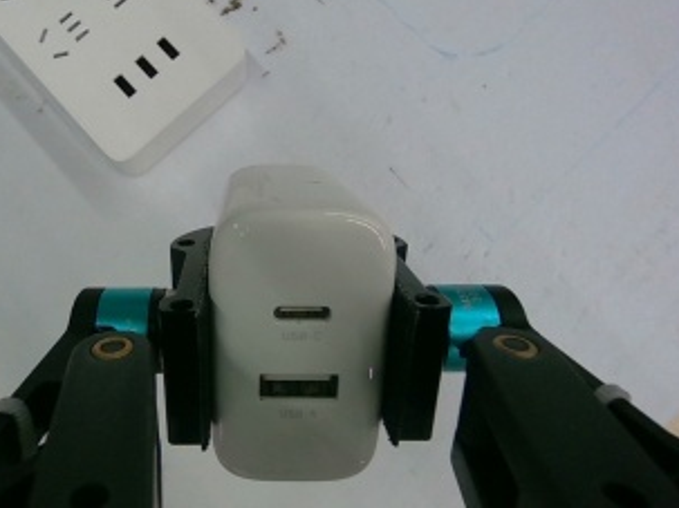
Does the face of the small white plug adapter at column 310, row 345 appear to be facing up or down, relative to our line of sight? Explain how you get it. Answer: Normal (right, down, forward): (0.20, 0.29, -0.93)
Result: down
